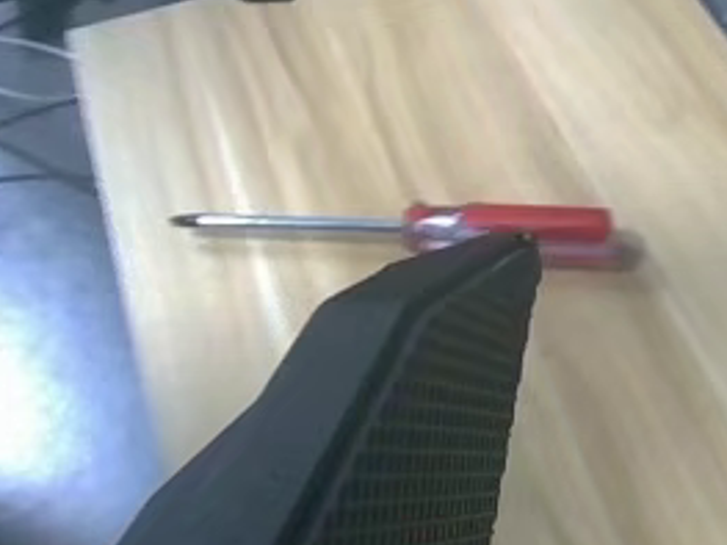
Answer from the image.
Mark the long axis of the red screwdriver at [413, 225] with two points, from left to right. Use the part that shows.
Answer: [172, 224] and [627, 225]
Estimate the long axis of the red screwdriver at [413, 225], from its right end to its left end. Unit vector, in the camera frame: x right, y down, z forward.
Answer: (-0.93, -0.02, 0.37)
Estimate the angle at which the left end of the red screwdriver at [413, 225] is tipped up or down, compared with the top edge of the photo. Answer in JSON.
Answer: {"direction": "none", "degrees": 0}
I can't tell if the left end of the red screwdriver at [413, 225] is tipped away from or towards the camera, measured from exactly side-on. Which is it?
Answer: Away
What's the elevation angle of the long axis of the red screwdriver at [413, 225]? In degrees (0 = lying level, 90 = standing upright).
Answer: 6 degrees
